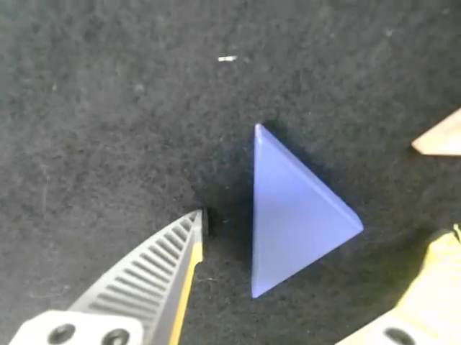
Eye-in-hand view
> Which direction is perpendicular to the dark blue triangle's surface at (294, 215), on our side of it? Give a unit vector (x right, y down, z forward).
x=-0.06, y=0.50, z=-0.87
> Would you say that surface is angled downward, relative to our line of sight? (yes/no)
yes
